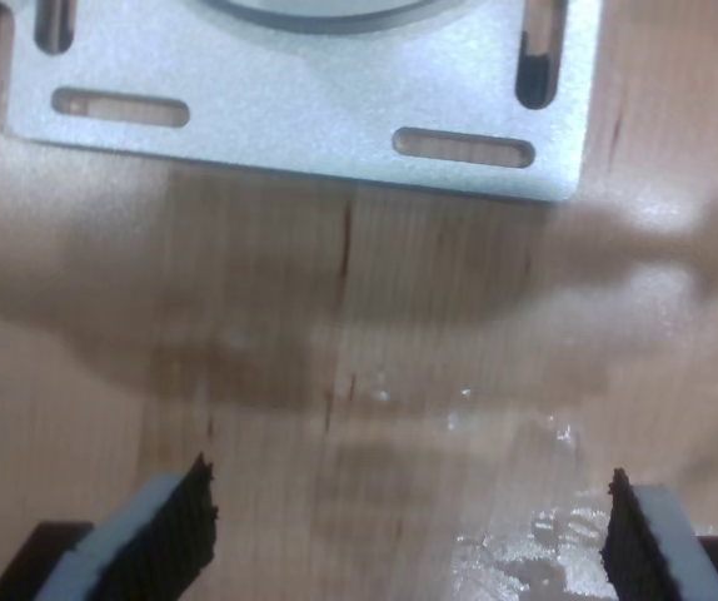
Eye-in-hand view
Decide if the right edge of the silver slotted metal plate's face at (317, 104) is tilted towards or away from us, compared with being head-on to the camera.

towards

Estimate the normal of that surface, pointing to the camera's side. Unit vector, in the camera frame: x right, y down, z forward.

[-0.11, 0.10, -0.99]

